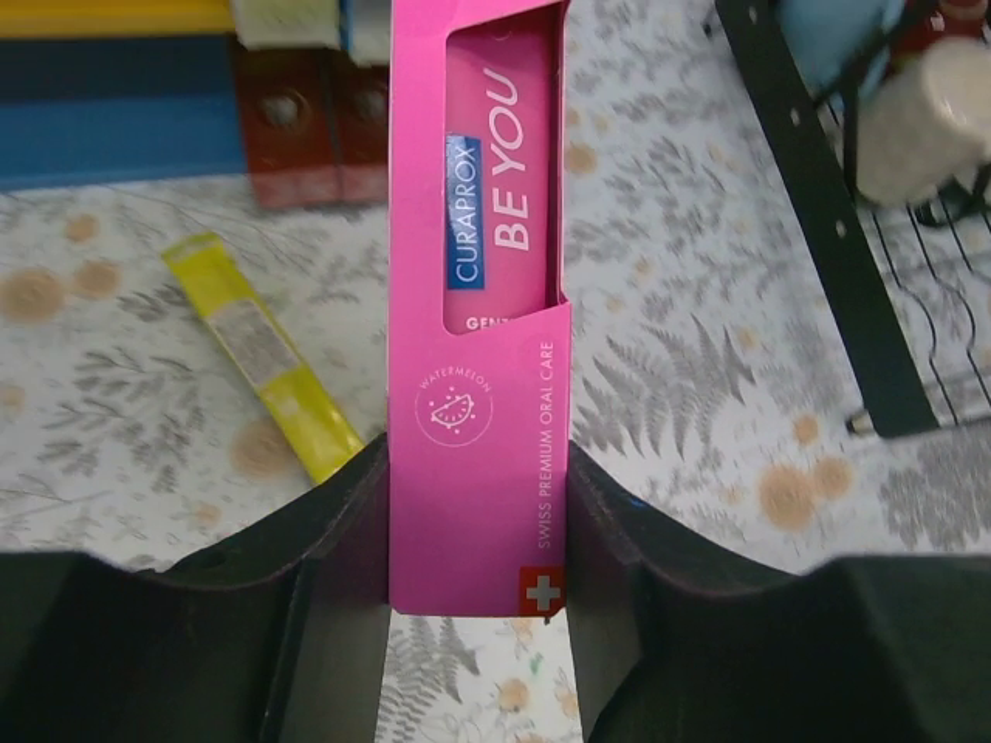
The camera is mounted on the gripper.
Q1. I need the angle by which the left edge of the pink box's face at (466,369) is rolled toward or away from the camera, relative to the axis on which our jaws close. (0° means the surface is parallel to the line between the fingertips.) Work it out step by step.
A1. Normal (right, down, forward): (0.05, -0.01, -1.00)
Line between the fingertips: (1.00, 0.00, 0.02)
Result: toward the camera by 2°

